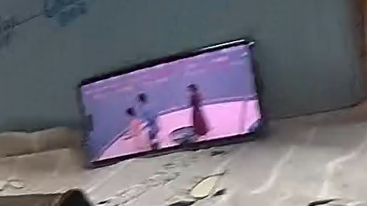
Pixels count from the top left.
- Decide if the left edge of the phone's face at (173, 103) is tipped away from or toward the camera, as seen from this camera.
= away
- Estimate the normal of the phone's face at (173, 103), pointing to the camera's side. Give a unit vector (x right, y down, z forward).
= x=-0.44, y=0.09, z=-0.89
